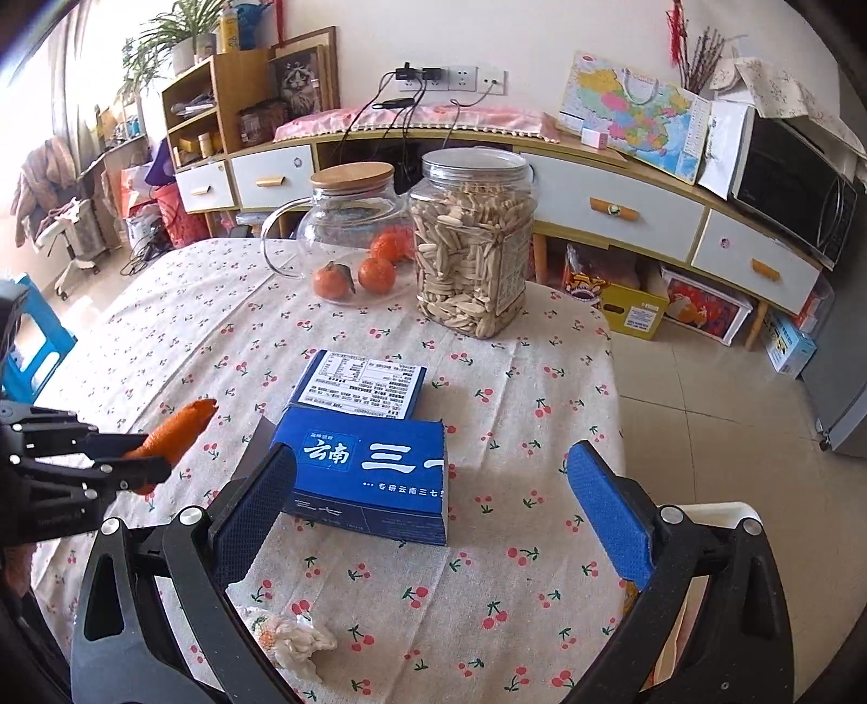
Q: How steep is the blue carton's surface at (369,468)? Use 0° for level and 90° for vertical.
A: 2 degrees
